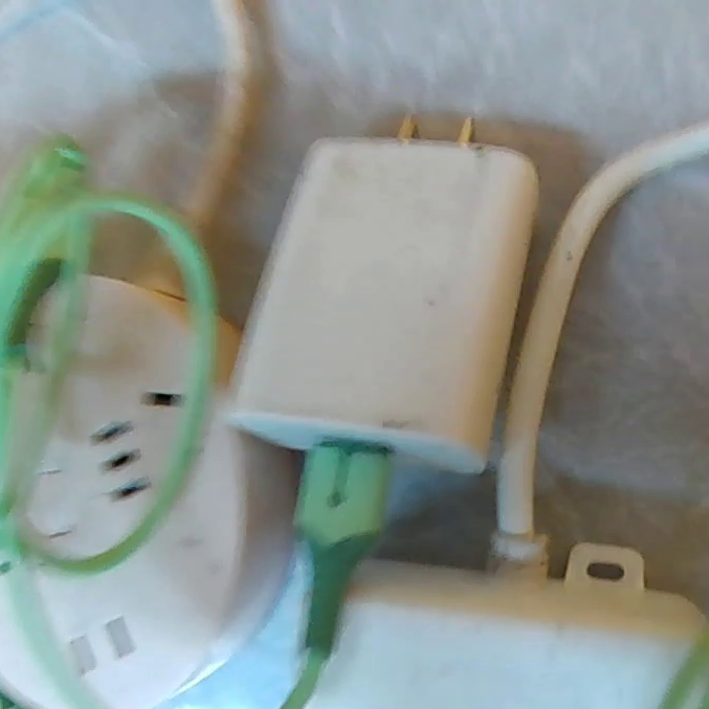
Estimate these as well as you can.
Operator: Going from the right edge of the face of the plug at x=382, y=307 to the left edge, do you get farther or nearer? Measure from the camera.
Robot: Farther
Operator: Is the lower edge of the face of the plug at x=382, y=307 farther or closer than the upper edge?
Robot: Closer
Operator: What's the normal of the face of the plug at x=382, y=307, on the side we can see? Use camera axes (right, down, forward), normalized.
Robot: x=-0.23, y=-0.29, z=-0.93
